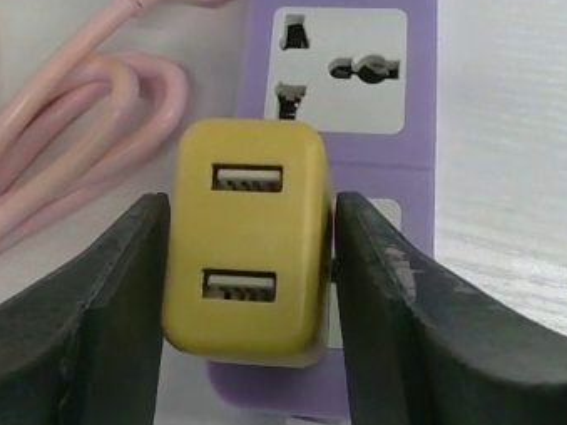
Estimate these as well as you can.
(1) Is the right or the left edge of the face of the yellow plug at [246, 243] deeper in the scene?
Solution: left
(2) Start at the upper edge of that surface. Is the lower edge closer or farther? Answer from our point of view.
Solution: closer
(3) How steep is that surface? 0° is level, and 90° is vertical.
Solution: 3°
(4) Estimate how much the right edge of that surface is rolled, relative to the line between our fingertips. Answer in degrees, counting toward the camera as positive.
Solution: 7
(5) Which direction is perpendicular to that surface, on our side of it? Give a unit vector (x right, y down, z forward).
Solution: x=-0.09, y=-0.21, z=-0.97
